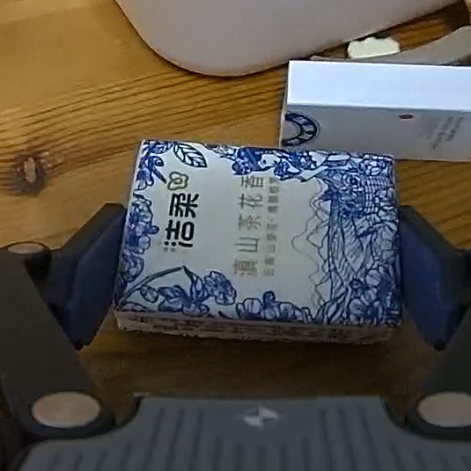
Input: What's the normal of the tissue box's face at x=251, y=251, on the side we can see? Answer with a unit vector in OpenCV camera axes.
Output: x=0.01, y=-0.38, z=-0.92
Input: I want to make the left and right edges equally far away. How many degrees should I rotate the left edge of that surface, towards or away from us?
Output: turn it 2° away from us
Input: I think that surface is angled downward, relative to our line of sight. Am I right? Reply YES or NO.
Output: NO
